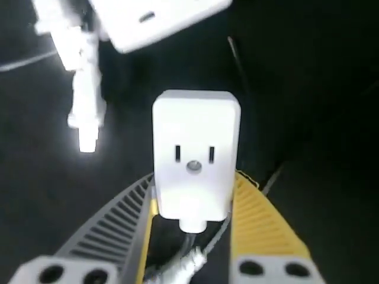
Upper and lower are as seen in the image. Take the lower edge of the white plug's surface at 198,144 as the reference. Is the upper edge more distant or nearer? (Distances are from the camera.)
Nearer.
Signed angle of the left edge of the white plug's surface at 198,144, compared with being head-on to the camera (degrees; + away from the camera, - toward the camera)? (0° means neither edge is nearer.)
1
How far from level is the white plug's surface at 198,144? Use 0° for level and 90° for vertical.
7°.
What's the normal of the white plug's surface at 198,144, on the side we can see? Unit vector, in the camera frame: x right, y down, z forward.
(-0.05, 0.37, -0.93)
